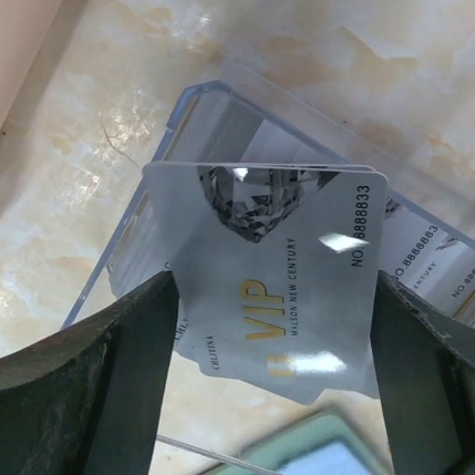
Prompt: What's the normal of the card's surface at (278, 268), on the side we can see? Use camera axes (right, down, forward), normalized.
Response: (-0.17, 0.62, -0.77)

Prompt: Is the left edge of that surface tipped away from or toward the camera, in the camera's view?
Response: Away.

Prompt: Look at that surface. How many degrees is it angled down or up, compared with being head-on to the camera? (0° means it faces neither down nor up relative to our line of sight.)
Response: Down by 42 degrees.

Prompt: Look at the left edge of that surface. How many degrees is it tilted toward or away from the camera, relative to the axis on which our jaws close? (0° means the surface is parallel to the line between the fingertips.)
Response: Away by 6 degrees.

